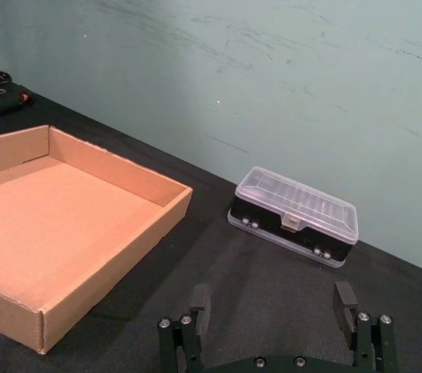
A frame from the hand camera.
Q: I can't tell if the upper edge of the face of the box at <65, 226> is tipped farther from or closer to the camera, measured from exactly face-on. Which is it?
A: Farther.
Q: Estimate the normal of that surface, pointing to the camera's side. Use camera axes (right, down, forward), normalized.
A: (0.25, -0.85, -0.47)
